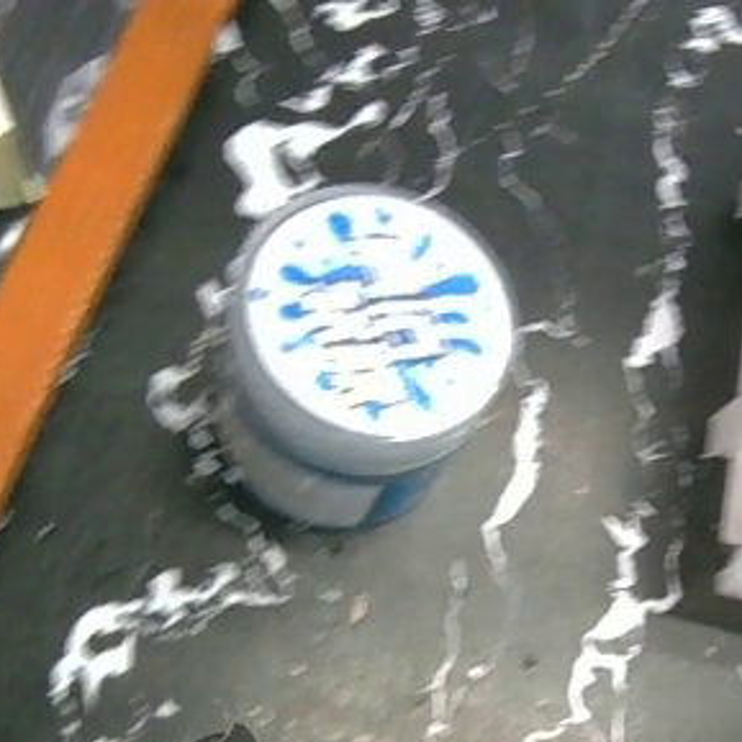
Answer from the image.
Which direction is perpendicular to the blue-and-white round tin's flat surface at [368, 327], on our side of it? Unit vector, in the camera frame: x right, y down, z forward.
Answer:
(0.16, -0.40, -0.90)
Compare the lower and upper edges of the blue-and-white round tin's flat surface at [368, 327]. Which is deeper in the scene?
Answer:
upper
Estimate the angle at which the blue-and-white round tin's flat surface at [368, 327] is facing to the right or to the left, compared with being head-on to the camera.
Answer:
11 deg right
